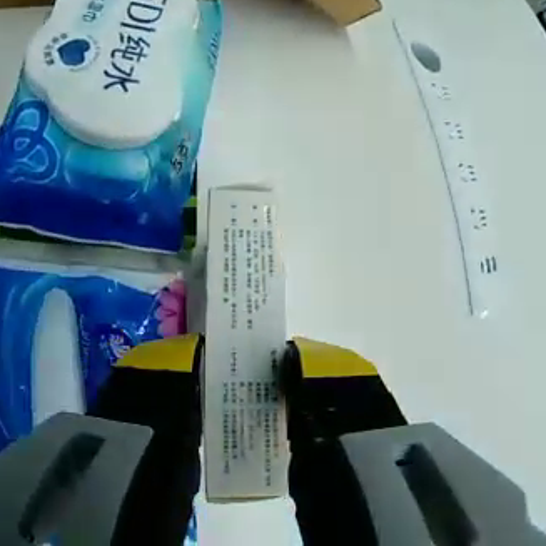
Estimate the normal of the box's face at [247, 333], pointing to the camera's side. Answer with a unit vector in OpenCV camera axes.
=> (0.22, -0.33, -0.92)
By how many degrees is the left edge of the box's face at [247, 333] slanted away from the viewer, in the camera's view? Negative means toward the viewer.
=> -9
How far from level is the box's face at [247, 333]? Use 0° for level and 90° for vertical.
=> 15 deg
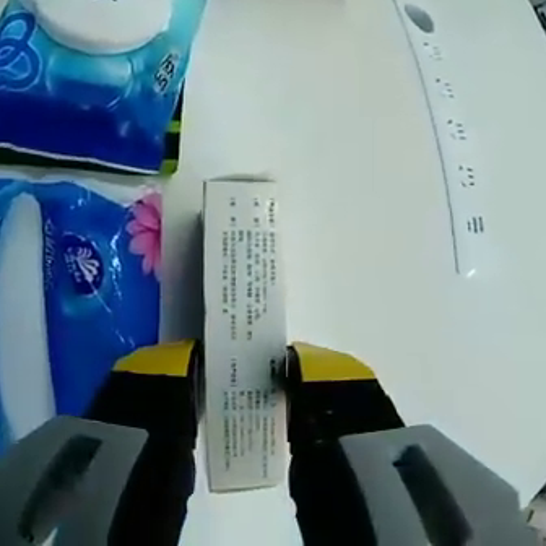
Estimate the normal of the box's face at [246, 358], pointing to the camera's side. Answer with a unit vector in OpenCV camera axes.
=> (0.17, -0.08, -0.98)
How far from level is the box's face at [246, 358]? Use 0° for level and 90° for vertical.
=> 14 deg
